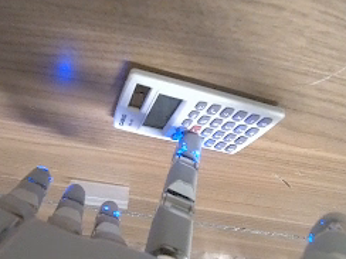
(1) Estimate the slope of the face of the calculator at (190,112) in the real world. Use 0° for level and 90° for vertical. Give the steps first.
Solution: Normal (right, down, forward): [-0.04, 0.82, -0.56]
Up: [-0.07, 0.89, -0.45]
Result: 7 degrees
